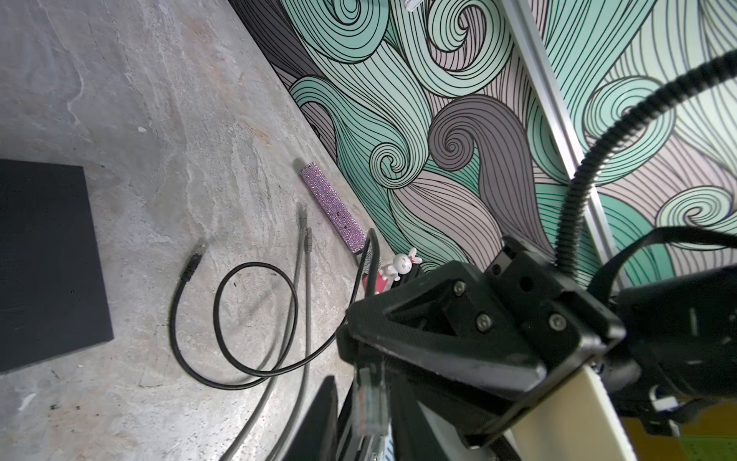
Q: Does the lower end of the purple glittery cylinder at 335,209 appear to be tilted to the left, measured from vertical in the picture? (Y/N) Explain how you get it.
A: Ends: lower 362,250; upper 307,165
Result: N
